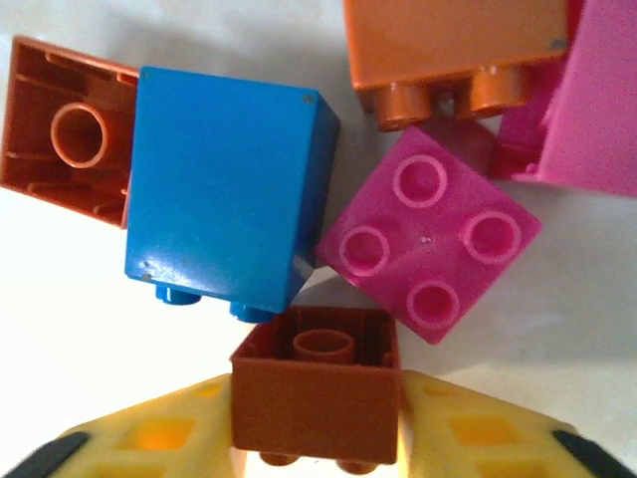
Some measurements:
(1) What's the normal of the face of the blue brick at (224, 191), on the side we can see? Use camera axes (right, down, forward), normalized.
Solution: (-0.16, 0.15, -0.98)
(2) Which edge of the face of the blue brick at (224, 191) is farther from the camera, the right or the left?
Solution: The left edge
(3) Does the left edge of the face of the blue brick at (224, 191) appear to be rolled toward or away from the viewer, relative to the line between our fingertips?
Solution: Away from the viewer
